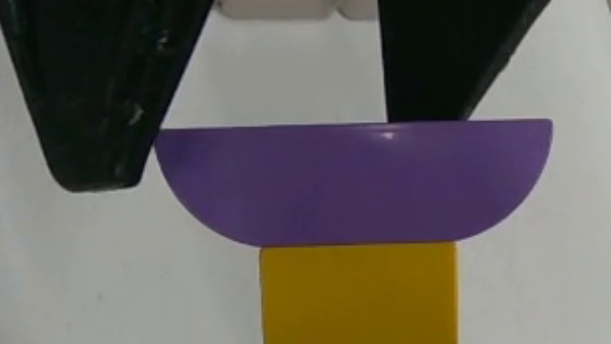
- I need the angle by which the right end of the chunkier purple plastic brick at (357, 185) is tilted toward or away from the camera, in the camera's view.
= 0°.
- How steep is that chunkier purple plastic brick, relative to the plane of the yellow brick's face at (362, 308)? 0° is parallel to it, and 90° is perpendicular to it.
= 0°.
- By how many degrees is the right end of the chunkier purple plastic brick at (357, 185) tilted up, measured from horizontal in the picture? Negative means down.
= 1
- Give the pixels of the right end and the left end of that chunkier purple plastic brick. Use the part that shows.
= (552, 181) and (158, 190)
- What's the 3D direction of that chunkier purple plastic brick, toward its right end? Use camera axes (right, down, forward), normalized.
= x=1.00, y=-0.03, z=-0.06
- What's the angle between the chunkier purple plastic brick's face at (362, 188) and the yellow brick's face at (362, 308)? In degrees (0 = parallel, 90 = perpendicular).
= 1°.
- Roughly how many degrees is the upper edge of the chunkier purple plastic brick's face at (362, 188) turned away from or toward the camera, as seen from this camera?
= 0°.
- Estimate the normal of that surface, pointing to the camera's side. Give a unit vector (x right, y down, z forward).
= x=-0.06, y=-0.02, z=-1.00
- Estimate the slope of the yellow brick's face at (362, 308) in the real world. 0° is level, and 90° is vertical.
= 33°.
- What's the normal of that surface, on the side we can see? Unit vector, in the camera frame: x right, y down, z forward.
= x=-0.06, y=-0.02, z=-1.00
